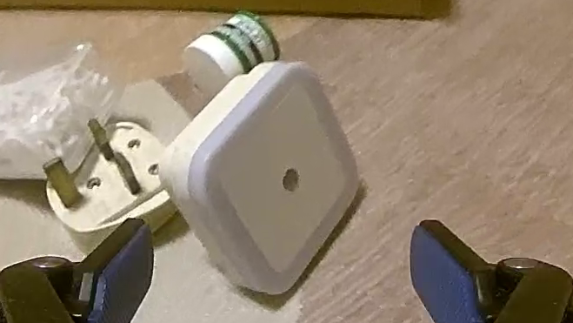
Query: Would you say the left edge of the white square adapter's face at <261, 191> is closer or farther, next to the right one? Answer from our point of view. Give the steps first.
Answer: Normal (right, down, forward): x=0.72, y=0.15, z=-0.68
Result: Closer
